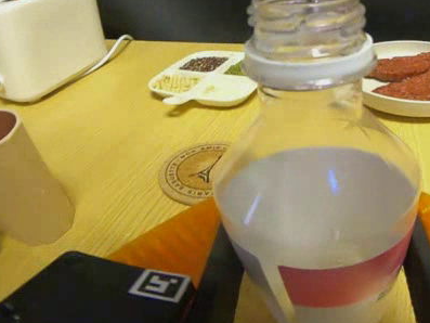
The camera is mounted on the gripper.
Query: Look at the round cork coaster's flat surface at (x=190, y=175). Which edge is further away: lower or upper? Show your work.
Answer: Normal (right, down, forward): [-0.20, -0.74, -0.65]
Result: The upper edge.
